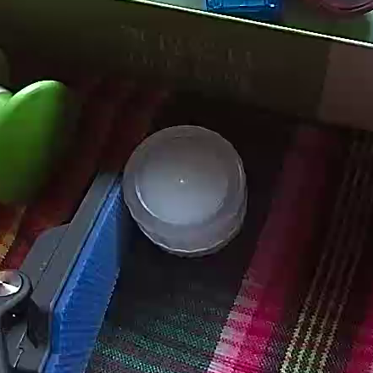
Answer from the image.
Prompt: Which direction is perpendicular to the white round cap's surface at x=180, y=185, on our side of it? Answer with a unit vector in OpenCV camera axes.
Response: x=-0.17, y=-0.36, z=-0.92

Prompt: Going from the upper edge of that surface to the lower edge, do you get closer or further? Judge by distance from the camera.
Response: closer

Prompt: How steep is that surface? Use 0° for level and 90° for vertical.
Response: 3°

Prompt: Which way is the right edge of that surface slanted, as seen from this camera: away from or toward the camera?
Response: toward

